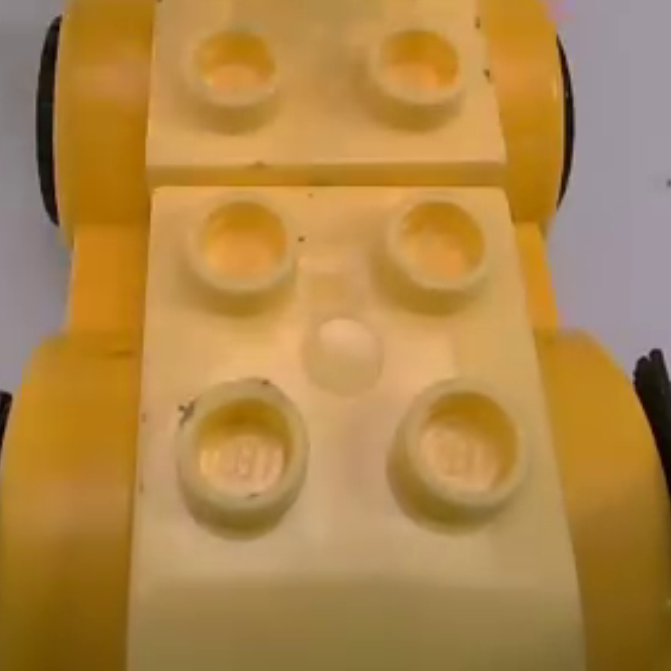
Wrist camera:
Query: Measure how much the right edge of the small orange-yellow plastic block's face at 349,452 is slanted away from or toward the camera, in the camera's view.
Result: away by 5°
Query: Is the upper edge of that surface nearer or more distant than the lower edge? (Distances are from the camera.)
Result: more distant
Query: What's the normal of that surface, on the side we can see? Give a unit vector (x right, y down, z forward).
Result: x=0.07, y=-0.37, z=-0.92
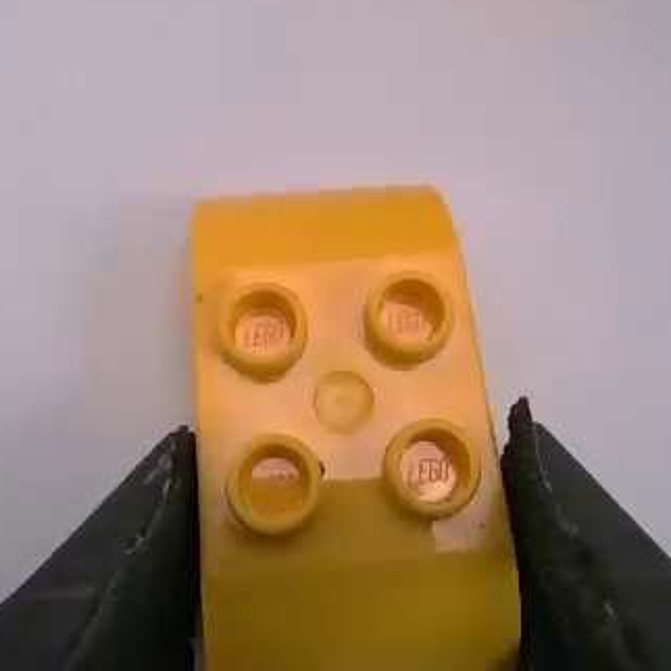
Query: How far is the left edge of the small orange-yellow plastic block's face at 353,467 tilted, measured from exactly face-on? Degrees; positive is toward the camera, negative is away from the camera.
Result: 4
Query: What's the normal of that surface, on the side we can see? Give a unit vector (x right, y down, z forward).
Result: x=0.04, y=-0.22, z=-0.98
